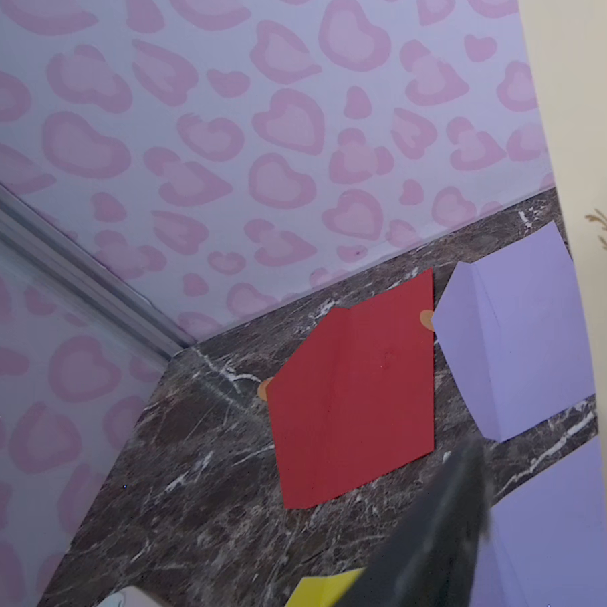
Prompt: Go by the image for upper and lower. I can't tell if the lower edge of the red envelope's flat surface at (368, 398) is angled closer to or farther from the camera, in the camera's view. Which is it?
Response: closer

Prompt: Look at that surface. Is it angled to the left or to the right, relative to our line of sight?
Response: left

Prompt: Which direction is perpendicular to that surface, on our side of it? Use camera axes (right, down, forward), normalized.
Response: x=-0.57, y=-0.65, z=-0.50

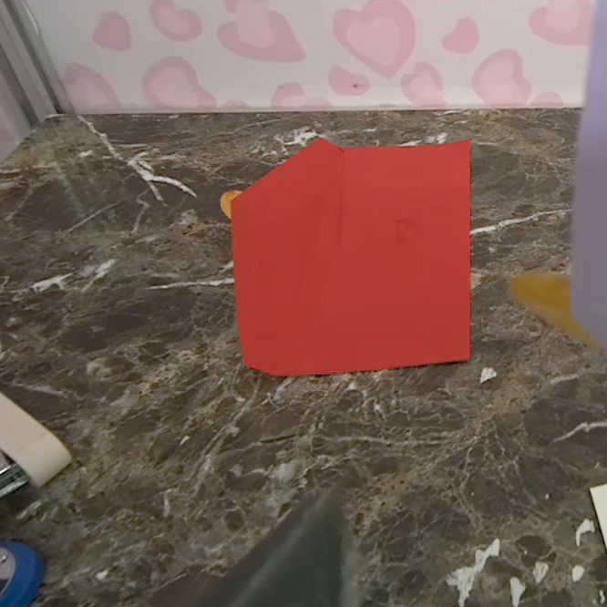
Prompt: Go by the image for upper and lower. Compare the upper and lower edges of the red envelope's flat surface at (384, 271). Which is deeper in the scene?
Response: upper

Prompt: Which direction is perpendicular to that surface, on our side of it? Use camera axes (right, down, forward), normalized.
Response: x=-0.20, y=-0.66, z=-0.72

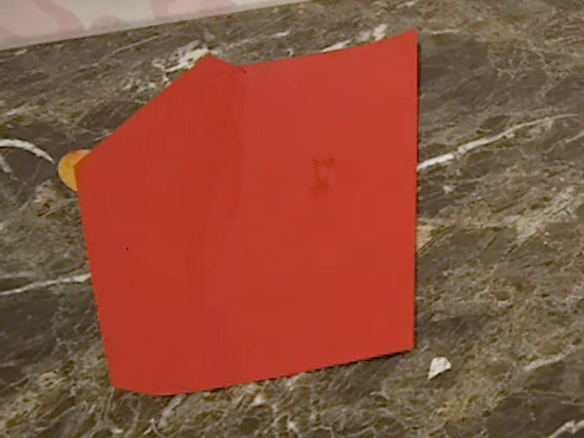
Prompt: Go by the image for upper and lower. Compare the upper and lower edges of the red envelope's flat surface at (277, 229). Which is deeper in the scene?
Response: upper

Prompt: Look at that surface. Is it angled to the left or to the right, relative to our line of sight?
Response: left

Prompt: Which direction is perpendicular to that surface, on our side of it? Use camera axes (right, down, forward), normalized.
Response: x=-0.34, y=-0.65, z=-0.67

